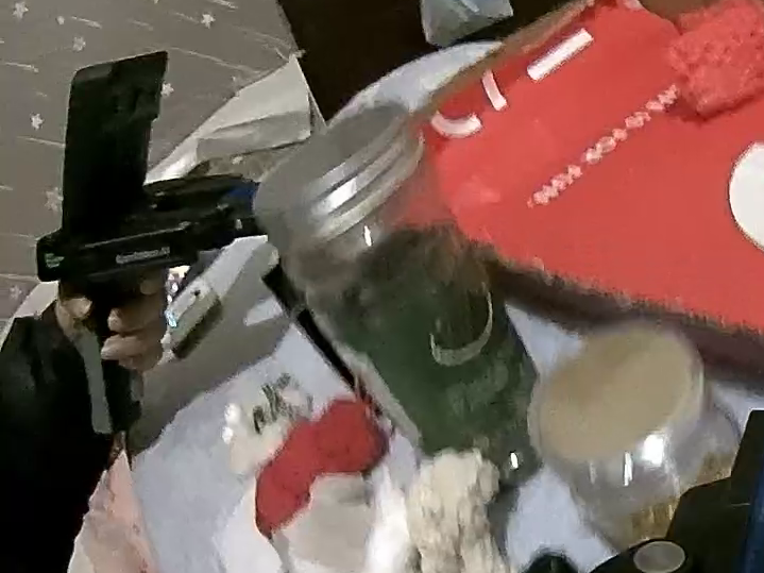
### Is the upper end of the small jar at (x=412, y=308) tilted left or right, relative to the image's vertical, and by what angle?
left by 29°

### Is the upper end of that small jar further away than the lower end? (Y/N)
N

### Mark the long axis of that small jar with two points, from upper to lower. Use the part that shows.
(x=327, y=126) and (x=520, y=478)

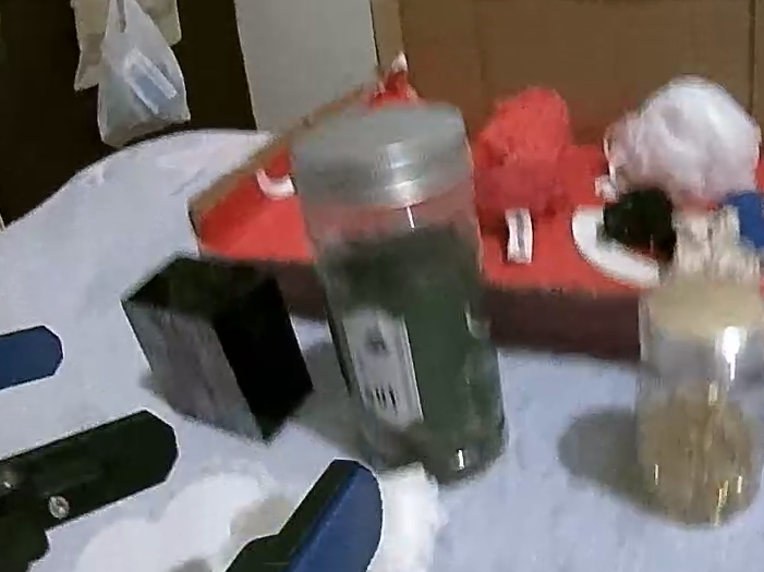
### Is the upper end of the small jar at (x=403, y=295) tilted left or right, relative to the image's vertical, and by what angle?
left by 12°

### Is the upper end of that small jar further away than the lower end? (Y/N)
N

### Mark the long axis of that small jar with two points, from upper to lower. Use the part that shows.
(x=369, y=107) and (x=448, y=481)

